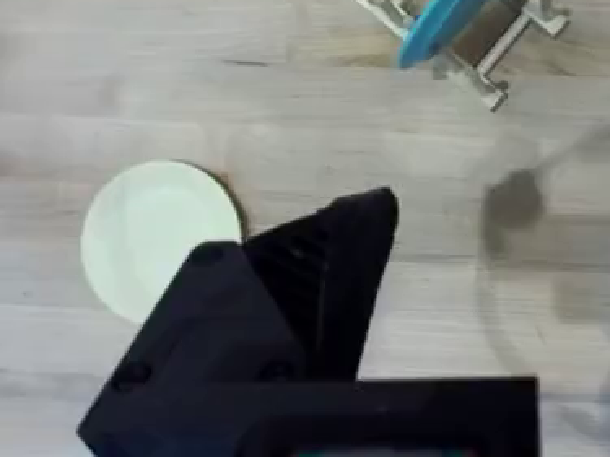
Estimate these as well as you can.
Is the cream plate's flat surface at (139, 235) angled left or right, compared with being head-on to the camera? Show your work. Normal (right, down, forward): (-0.41, 0.09, -0.91)
Result: left
